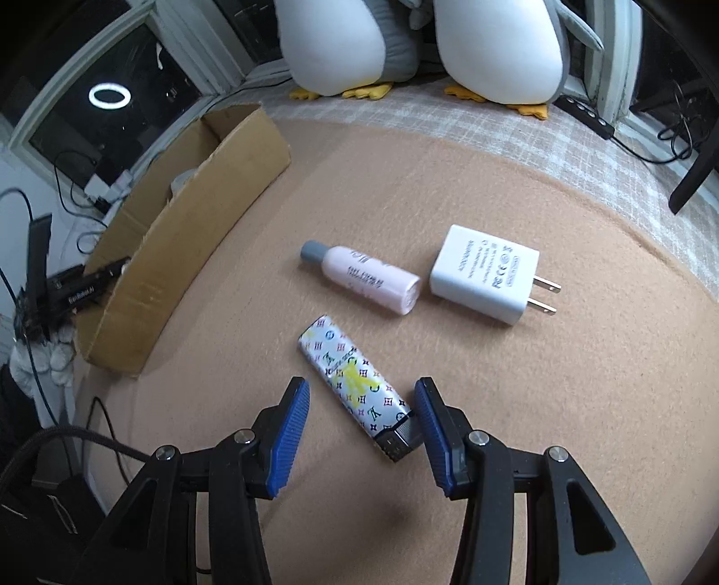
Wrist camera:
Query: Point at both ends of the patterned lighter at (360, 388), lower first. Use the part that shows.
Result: (412, 451) and (311, 323)
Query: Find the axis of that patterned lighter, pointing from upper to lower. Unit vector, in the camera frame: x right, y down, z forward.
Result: [0.60, 0.63, -0.50]
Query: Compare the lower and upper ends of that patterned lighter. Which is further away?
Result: upper
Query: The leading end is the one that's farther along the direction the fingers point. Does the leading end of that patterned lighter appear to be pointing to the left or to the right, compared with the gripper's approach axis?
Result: left
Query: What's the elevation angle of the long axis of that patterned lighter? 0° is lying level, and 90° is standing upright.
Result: 0 deg
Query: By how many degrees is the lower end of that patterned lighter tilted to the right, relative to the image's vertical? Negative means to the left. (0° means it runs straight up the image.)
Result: 38
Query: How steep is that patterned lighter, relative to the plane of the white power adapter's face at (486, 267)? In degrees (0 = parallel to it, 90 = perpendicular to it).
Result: 1 deg
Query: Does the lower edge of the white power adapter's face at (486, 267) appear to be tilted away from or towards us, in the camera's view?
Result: towards
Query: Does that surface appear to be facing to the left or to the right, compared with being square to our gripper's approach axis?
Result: left
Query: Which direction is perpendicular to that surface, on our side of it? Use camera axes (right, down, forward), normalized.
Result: [-0.32, -0.40, -0.86]
